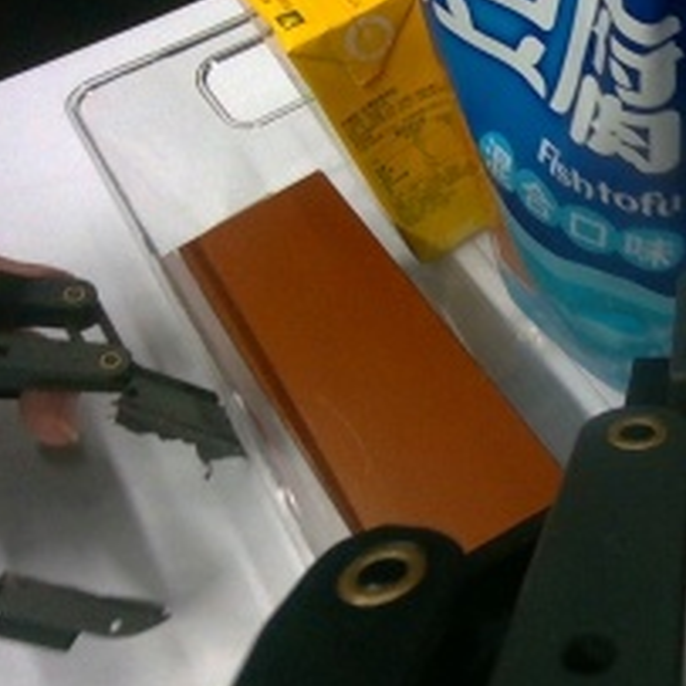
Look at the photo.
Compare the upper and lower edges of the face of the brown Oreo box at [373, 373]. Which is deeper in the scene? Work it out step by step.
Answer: Normal (right, down, forward): x=-0.38, y=-0.48, z=-0.79
Result: The upper edge
